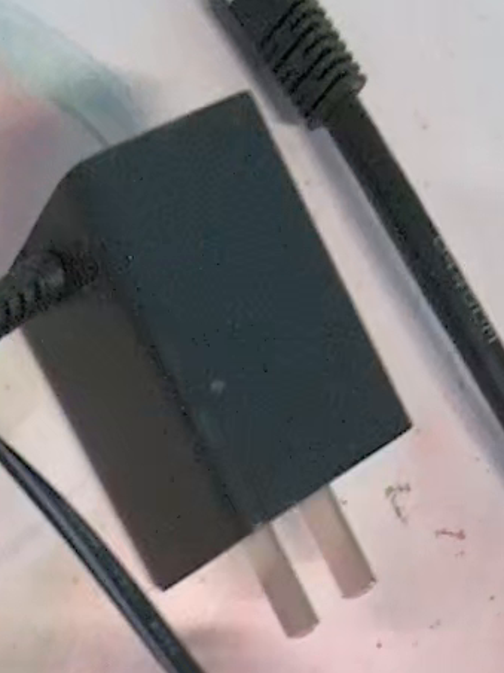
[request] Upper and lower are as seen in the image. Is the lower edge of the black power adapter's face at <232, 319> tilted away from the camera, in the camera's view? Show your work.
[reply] Normal (right, down, forward): x=0.51, y=-0.43, z=-0.75
Result: No.
